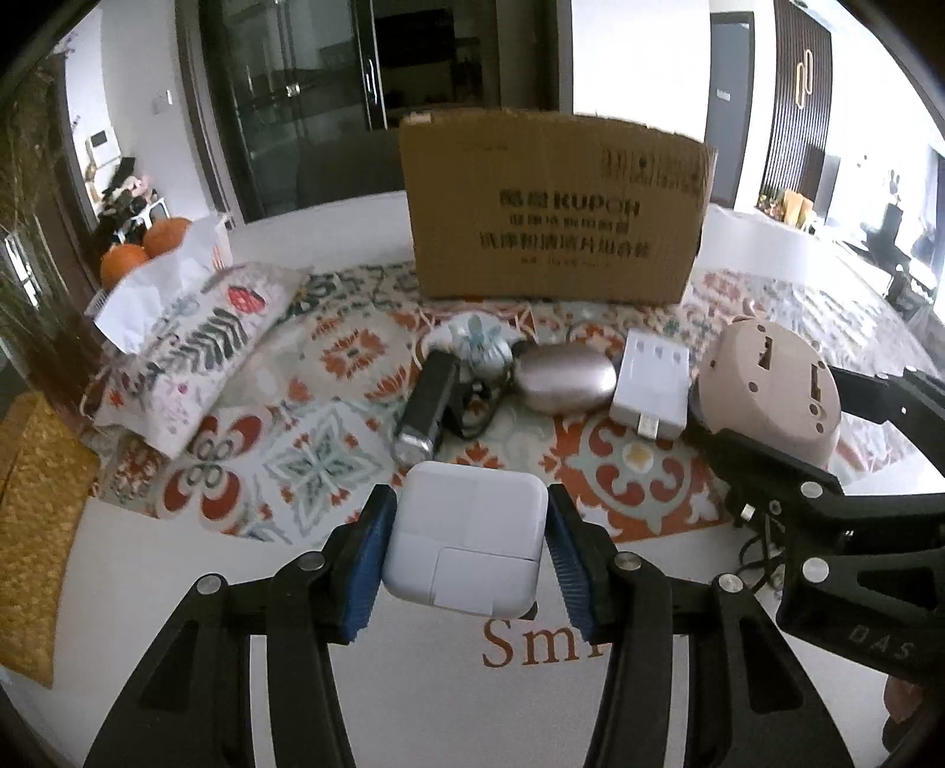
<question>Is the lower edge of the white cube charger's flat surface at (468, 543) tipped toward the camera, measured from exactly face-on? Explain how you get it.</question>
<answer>Normal (right, down, forward): x=-0.10, y=-0.59, z=-0.80
Result: Yes.</answer>
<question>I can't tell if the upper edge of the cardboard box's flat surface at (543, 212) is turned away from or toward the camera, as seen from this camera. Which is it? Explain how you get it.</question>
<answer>Normal (right, down, forward): x=-0.05, y=0.73, z=-0.68
Result: Toward the camera.</answer>
